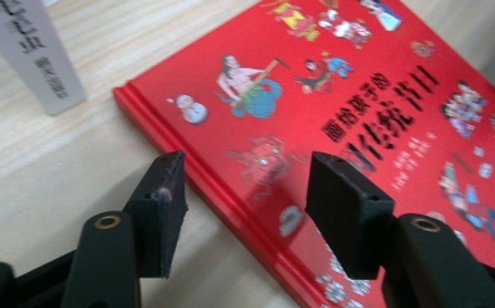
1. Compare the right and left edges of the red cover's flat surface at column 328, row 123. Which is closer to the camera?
The left edge.
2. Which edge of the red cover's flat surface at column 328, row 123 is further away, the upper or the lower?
The upper edge.
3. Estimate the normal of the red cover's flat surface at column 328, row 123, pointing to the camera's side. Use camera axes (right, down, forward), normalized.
(0.30, -0.32, -0.90)
